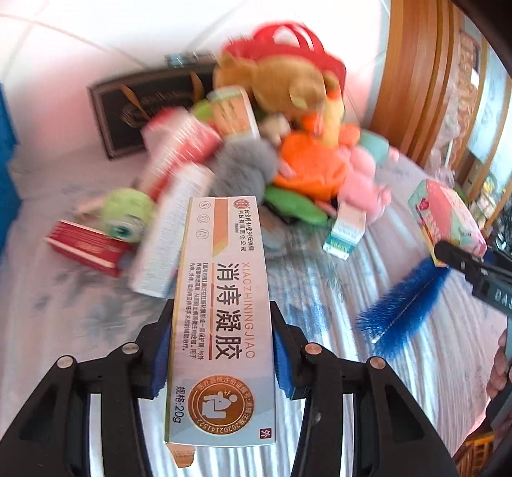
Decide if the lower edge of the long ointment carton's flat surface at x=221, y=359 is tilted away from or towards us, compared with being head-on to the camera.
Towards us
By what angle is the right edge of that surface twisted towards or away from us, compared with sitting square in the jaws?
5° towards us
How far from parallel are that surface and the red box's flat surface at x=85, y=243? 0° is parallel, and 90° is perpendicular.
5°
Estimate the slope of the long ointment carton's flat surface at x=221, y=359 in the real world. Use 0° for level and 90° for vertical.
3°
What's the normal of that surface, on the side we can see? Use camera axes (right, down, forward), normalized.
(0.06, -0.65, -0.76)
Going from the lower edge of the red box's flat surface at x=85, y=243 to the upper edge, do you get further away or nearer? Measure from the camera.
Further away
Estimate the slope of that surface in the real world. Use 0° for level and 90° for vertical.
4°
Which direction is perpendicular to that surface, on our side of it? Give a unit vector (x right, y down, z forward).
(0.13, -0.61, -0.78)
